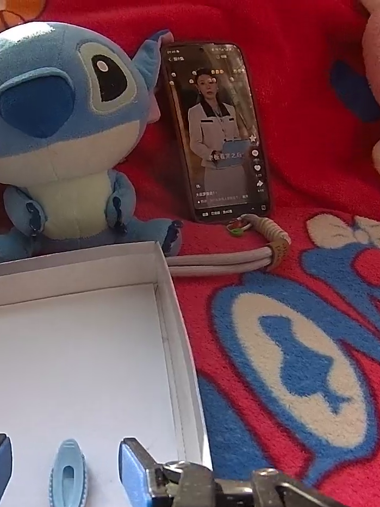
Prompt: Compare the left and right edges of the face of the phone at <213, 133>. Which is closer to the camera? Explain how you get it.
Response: Normal (right, down, forward): (0.22, 0.17, -0.96)
Result: Left.

